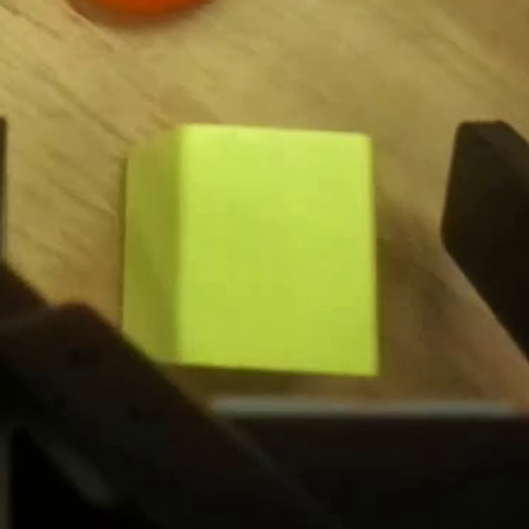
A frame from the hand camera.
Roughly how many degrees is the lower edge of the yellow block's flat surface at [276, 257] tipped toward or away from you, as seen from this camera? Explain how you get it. Normal (right, down, forward): (0.22, -0.07, -0.97)
Result: 5° toward
